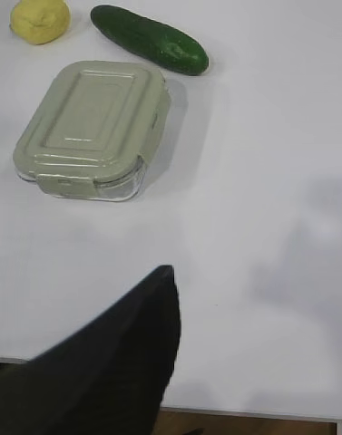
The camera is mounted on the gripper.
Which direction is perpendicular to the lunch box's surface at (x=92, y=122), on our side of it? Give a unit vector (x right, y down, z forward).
x=-0.17, y=-0.55, z=-0.82
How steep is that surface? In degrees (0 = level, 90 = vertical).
1°
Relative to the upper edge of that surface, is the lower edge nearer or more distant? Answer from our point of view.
Nearer
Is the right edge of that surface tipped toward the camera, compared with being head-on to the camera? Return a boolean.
True
